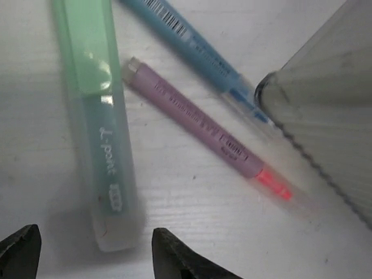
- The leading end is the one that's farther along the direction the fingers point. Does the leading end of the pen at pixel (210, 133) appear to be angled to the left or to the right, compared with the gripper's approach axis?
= to the left
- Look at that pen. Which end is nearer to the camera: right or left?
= the left end
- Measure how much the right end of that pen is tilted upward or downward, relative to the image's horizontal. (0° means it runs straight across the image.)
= downward by 39 degrees
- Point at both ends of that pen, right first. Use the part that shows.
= (302, 207) and (125, 64)
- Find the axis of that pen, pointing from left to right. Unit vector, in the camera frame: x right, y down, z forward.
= [0.74, 0.59, 0.31]
